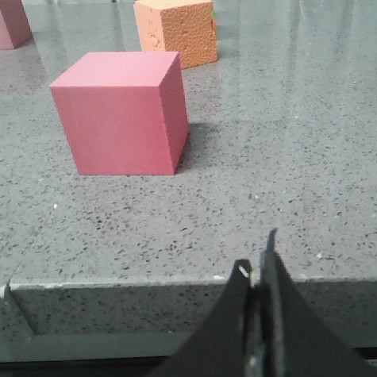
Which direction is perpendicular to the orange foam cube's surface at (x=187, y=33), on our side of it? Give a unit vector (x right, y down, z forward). [0.47, 0.47, -0.75]
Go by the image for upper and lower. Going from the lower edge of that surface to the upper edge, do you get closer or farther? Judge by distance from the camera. closer
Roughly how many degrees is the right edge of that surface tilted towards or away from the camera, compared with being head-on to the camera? 28° away
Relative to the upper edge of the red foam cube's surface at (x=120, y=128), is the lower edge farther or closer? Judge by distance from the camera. farther
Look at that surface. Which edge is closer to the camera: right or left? right
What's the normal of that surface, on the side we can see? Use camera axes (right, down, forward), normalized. [-0.17, 0.58, -0.79]
